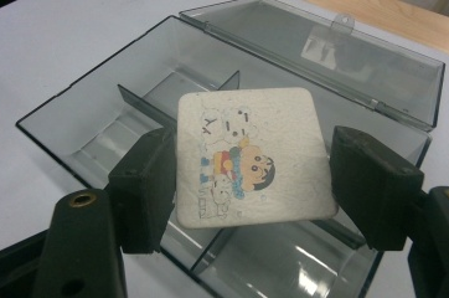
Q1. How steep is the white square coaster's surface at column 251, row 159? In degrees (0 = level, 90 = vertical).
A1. 11°.

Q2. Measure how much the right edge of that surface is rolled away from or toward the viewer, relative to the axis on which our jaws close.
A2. Away by 1°.

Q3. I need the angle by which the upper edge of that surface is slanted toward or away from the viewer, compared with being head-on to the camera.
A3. Away by 19°.

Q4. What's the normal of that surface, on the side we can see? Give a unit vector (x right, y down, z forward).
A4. [-0.02, -0.36, -0.93]

